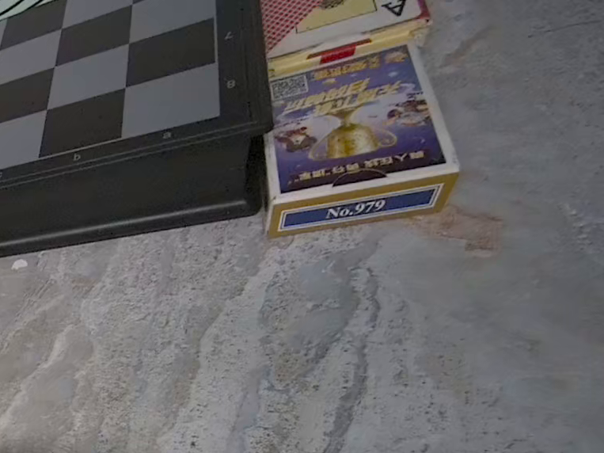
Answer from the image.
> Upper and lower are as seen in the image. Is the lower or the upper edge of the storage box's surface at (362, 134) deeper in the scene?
upper
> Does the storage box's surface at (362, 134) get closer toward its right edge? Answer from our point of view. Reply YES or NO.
NO
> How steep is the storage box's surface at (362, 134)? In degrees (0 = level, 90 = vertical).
1°
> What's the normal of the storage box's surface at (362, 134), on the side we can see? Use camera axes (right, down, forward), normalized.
x=0.10, y=-0.76, z=-0.64
